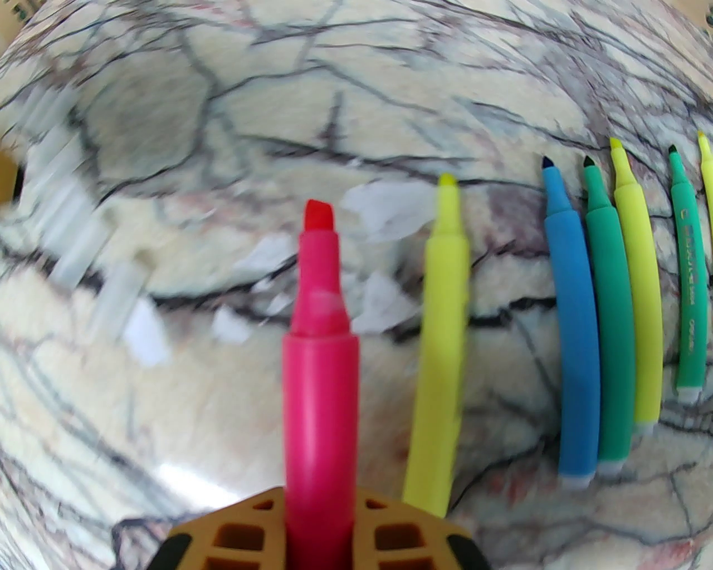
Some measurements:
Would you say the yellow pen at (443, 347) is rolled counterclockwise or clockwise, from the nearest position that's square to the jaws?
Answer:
clockwise
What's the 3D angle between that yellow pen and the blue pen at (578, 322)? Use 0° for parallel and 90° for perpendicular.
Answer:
7°
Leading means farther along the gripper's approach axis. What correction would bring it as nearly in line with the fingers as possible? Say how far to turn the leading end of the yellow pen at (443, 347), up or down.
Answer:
turn it 52° down
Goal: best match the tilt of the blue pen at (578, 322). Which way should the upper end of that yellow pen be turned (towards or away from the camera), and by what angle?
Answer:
turn it 2° towards the camera
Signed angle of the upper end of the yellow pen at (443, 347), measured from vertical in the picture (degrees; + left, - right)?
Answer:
-4
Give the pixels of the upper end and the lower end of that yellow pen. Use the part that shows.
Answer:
(446, 174) and (420, 515)
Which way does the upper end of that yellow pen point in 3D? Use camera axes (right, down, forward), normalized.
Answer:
[0.08, -0.98, 0.21]
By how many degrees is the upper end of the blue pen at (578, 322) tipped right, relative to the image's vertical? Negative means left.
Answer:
-5
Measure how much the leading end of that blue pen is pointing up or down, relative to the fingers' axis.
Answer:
51° up
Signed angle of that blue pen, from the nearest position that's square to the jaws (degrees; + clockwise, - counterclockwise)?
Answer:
-1
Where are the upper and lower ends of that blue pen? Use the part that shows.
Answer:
(546, 156) and (573, 489)
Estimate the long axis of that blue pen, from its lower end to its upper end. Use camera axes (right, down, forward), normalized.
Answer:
[-0.04, -0.98, 0.20]
